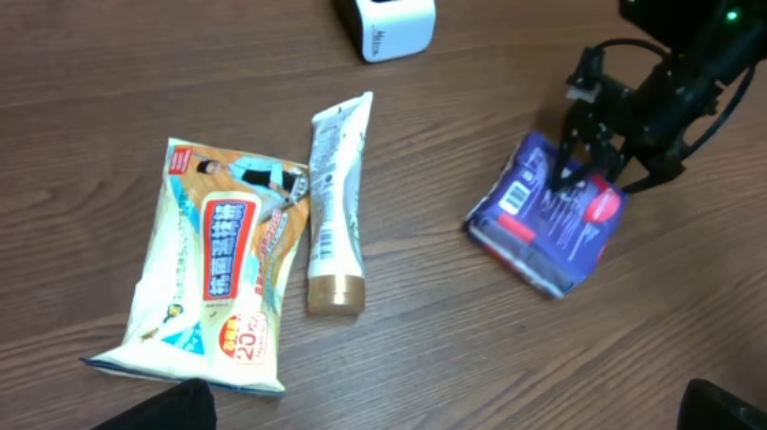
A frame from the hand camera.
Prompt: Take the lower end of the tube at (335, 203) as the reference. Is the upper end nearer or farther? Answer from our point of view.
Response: farther

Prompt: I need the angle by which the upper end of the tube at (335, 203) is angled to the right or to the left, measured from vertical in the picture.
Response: 1° to the right

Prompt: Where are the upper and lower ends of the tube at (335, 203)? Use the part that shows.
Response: (336, 88) and (334, 314)

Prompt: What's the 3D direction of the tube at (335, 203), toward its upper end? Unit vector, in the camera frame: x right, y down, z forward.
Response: [-0.03, -0.90, 0.44]

